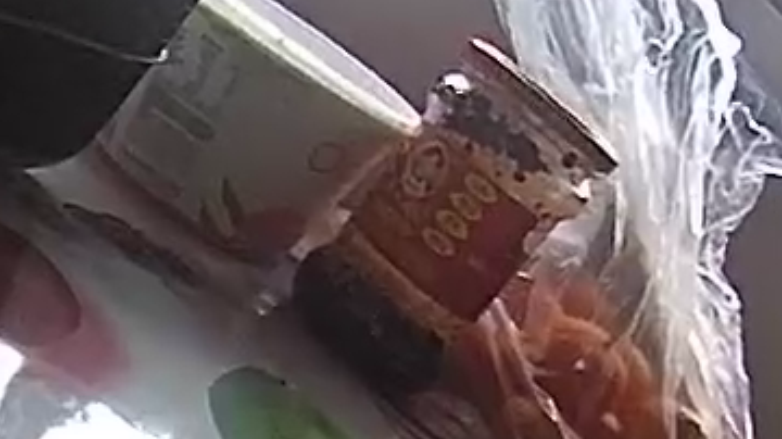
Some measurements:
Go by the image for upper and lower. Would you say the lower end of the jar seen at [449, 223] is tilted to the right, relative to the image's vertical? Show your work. Ends: lower [346, 358]; upper [549, 89]
Result: no
